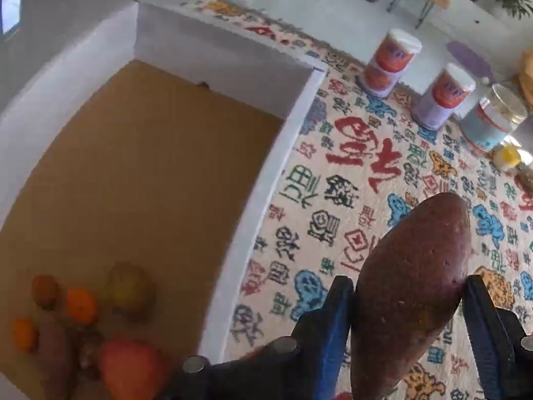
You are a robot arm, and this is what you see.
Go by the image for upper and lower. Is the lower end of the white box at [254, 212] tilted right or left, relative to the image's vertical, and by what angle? Left by 21 degrees.
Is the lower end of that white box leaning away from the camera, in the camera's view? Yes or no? No.
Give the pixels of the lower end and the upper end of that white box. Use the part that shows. [209, 361] and [321, 70]
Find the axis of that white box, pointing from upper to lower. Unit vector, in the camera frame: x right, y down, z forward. (-0.31, 0.78, -0.54)
